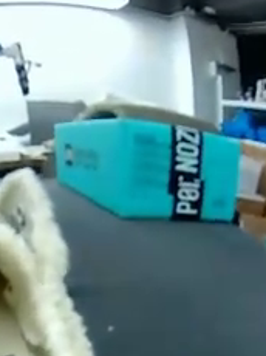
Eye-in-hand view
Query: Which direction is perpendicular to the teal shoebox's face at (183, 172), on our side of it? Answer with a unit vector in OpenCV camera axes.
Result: [0.46, 0.14, -0.88]
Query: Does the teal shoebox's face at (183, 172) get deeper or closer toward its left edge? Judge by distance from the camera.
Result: Closer
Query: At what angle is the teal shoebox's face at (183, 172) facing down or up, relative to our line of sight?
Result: Down by 10°
